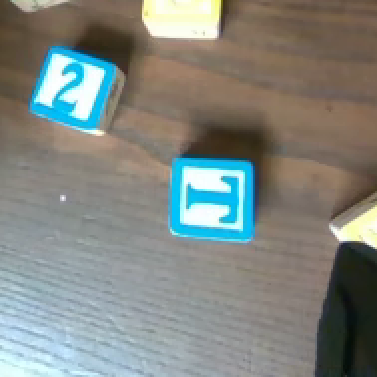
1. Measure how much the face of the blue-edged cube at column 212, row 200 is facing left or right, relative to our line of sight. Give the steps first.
Normal (right, down, forward): x=-0.07, y=0.01, z=-1.00
Result: 2 degrees left.
